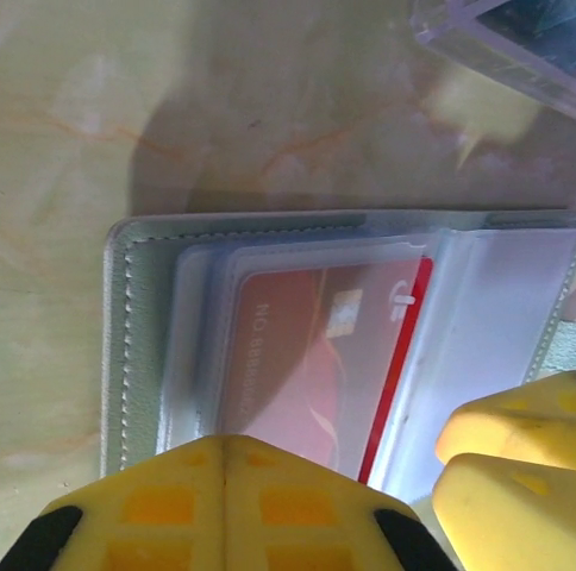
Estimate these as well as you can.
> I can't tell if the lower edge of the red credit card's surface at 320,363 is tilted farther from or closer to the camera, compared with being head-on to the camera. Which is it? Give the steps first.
Normal (right, down, forward): [0.60, 0.38, -0.70]
Result: farther
